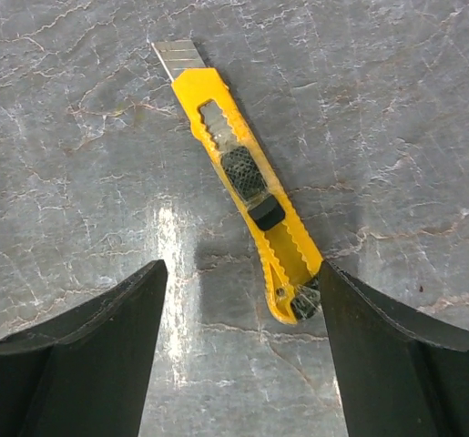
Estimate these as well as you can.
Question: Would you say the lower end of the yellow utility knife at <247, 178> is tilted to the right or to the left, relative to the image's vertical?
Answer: Right

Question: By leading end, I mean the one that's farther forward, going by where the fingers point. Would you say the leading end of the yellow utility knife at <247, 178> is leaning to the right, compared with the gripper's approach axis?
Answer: No

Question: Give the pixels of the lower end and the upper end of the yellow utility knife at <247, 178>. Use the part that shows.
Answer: <318, 312> and <170, 33>

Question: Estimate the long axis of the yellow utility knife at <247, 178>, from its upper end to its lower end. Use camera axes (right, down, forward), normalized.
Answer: x=0.46, y=0.88, z=-0.05

